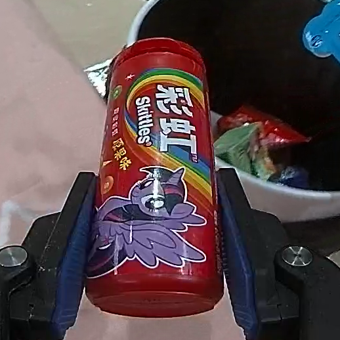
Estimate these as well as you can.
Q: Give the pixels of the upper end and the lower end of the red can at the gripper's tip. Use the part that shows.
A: (x=159, y=38) and (x=153, y=317)
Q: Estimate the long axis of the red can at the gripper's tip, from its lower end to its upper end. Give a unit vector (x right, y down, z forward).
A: [-0.01, -0.84, 0.54]
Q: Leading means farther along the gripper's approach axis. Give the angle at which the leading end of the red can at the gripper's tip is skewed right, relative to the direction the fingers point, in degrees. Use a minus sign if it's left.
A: 2
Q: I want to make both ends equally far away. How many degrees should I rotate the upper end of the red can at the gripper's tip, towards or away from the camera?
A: turn it towards the camera by 36°
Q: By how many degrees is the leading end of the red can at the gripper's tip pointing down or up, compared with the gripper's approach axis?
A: up by 29°
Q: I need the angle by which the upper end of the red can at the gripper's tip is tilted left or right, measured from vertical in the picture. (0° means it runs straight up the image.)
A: right by 1°
